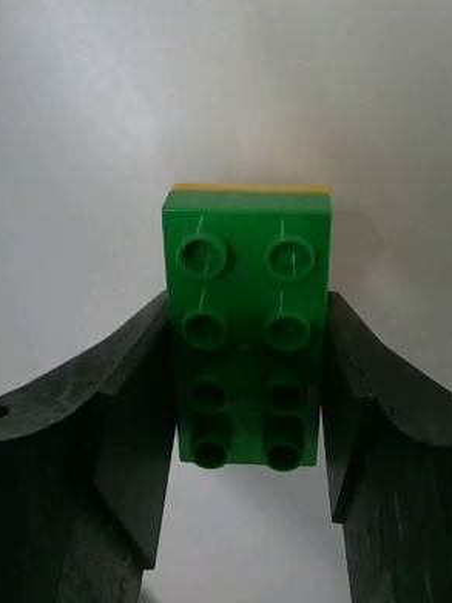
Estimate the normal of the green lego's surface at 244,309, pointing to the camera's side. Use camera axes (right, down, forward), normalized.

(-0.08, 0.45, -0.89)

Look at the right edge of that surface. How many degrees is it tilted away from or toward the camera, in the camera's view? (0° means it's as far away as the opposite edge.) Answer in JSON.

{"direction": "toward", "degrees": 3}

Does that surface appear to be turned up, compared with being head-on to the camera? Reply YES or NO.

NO

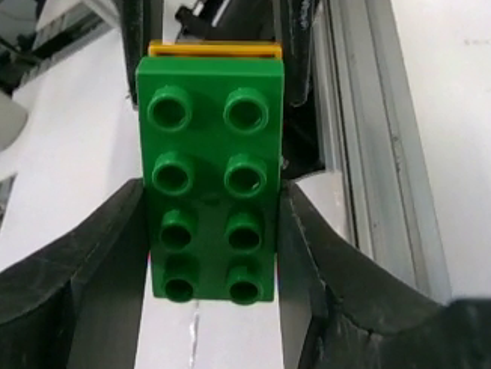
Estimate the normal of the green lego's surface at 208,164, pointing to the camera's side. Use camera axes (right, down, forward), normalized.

(-0.04, 0.52, -0.85)

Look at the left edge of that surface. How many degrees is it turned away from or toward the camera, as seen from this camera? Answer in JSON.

{"direction": "away", "degrees": 6}

